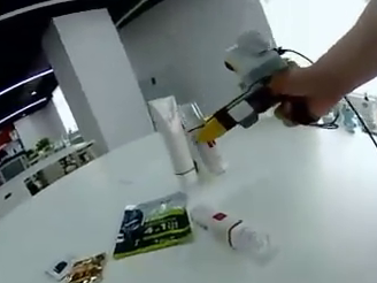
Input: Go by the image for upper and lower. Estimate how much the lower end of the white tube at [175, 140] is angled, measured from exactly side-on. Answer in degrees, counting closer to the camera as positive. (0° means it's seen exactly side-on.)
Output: -9
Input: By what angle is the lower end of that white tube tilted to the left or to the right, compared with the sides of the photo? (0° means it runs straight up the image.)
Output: right by 19 degrees
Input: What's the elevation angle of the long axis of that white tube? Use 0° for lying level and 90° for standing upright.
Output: 87 degrees
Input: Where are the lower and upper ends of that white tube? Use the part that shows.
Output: [189, 183] and [159, 98]
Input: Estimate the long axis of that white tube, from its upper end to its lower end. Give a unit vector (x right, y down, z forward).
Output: [0.27, 0.95, 0.18]
